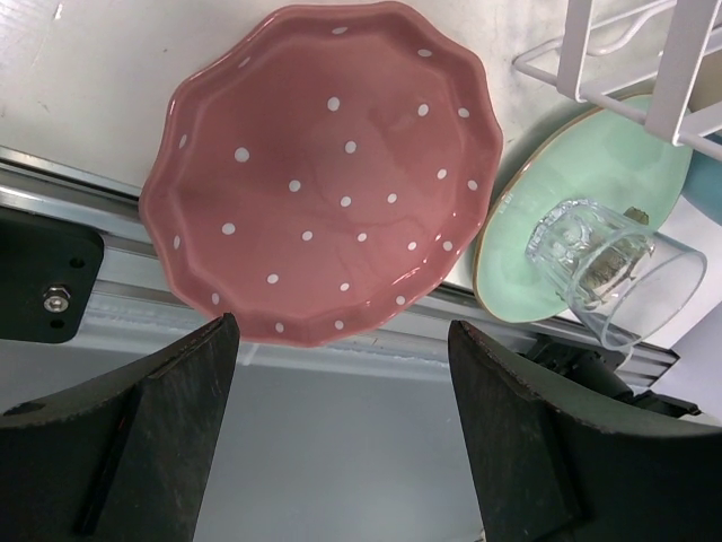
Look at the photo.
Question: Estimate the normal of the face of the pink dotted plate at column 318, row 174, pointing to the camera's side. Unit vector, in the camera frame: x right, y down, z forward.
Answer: [0.40, 0.58, -0.71]

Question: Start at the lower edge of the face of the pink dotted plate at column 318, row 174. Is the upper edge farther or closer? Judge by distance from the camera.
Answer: Closer.

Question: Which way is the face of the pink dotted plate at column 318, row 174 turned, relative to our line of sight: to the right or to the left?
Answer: Right.

